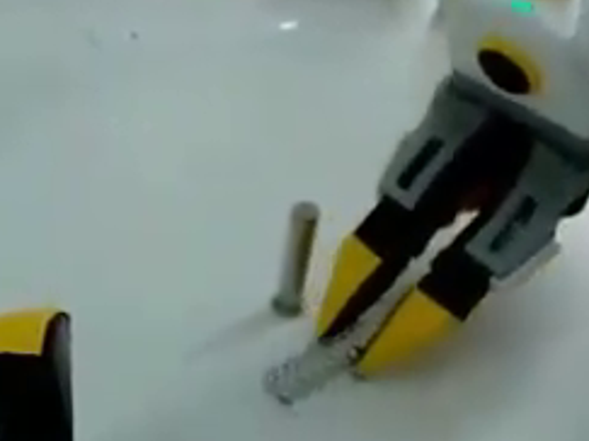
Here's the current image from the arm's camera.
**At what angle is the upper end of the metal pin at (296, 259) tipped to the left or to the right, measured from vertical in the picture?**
11 degrees right

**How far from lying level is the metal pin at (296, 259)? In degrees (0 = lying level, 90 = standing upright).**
88 degrees

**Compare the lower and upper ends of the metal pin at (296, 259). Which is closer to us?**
upper

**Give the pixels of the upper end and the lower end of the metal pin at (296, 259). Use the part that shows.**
(307, 202) and (285, 316)

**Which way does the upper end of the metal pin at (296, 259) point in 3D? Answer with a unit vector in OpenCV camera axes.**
(0.16, -0.80, -0.58)

